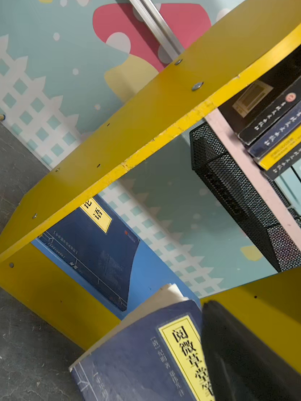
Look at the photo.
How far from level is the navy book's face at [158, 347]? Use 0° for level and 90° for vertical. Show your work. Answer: Normal (right, down, forward): (0.31, -0.13, -0.94)
Up: (0.81, -0.49, -0.33)
Result: 52 degrees
